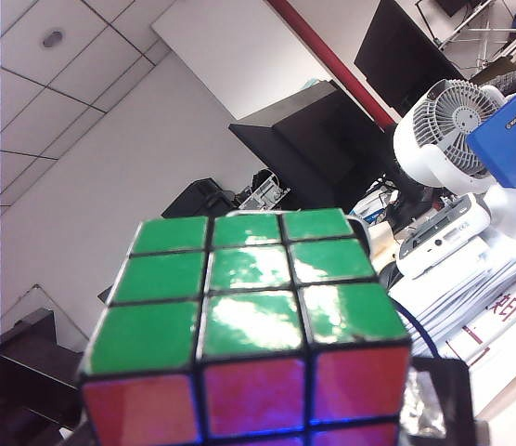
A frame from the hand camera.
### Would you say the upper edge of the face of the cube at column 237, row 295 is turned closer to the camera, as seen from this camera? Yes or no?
No.

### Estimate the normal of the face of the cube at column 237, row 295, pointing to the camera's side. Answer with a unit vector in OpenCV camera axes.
(-0.04, -0.88, -0.47)

